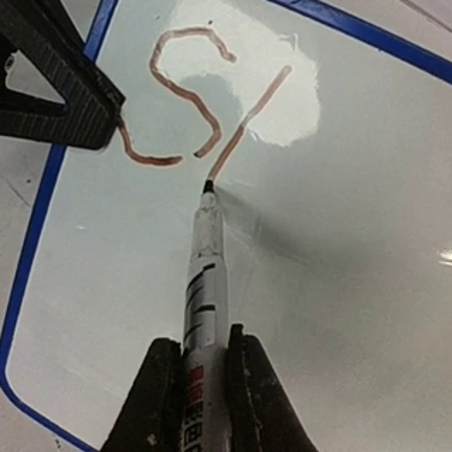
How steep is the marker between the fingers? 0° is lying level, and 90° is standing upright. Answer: 27°
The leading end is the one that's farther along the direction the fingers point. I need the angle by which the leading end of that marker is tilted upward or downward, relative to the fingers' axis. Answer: Downward by 6°
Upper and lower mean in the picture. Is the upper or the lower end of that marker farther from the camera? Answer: The upper end
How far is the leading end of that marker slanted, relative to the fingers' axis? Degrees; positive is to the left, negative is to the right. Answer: -1
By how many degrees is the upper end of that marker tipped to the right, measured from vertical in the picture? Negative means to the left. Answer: 1
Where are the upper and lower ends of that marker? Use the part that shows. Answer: <208, 180> and <204, 451>
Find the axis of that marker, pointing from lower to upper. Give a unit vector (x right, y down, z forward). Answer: [-0.03, -0.56, 0.83]
